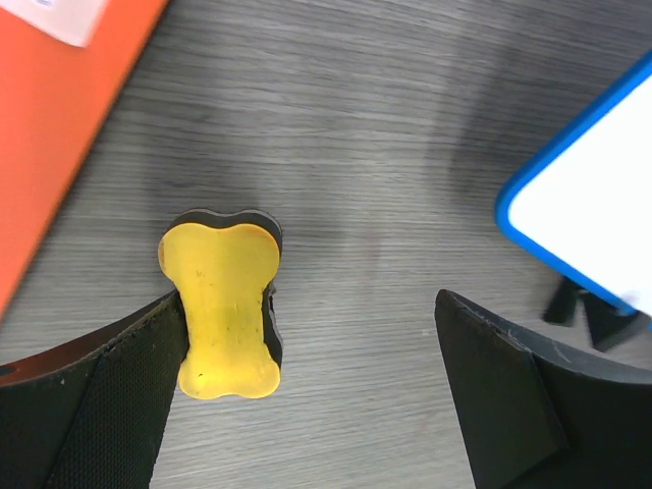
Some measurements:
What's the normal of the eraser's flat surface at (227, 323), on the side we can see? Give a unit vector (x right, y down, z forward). (0.12, 0.39, -0.91)
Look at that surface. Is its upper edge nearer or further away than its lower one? nearer
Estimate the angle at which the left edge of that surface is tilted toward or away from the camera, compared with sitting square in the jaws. 6° toward
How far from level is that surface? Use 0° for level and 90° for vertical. 14°
